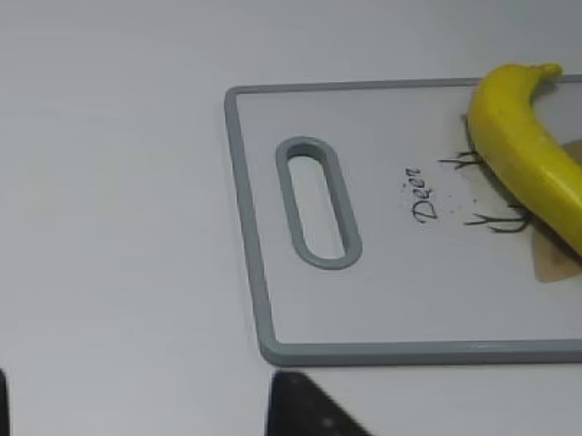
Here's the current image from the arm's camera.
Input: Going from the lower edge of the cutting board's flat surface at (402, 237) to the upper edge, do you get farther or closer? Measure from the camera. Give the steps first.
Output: Normal (right, down, forward): (0.13, -0.66, -0.74)
Result: Farther.
